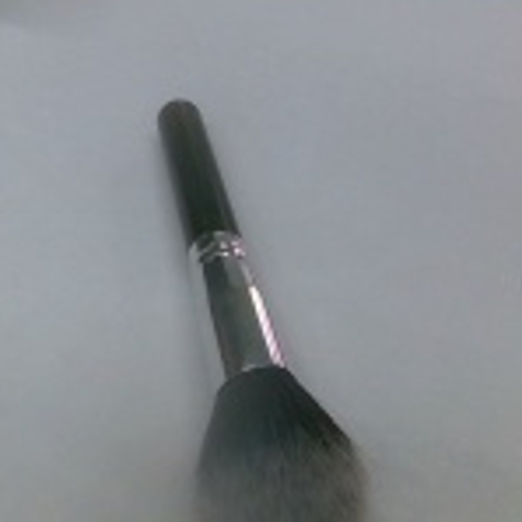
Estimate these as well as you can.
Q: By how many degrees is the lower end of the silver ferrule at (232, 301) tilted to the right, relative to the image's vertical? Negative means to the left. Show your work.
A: Ends: lower (256, 372); upper (210, 233)
Result: 18
